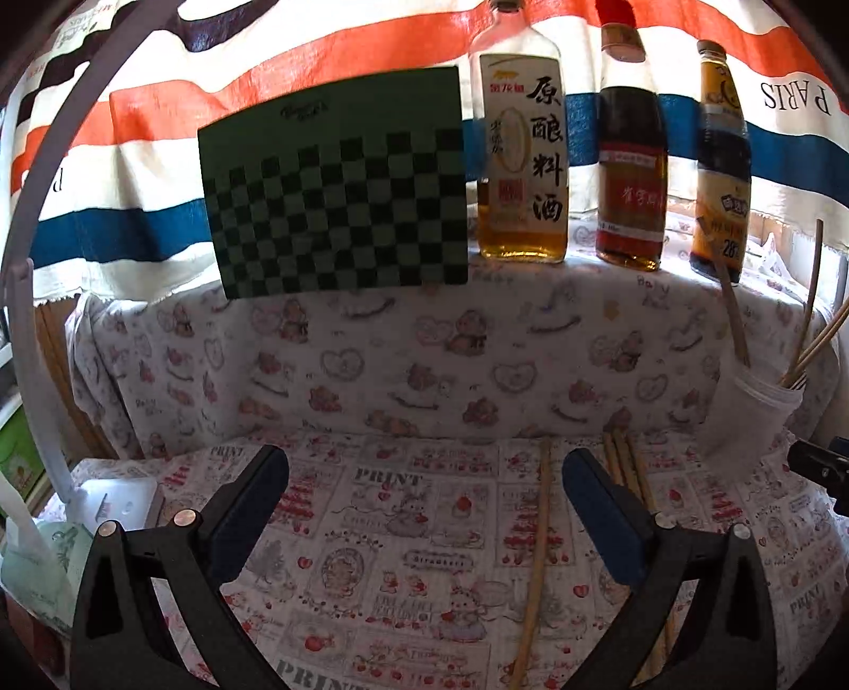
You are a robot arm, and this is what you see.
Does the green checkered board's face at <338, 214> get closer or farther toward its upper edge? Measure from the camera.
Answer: Closer.
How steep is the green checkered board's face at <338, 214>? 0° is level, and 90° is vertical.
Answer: 86 degrees.
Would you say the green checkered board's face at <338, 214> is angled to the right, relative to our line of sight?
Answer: No.
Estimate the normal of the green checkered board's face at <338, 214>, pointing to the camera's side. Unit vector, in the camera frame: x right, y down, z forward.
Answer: x=-0.08, y=0.51, z=-0.86
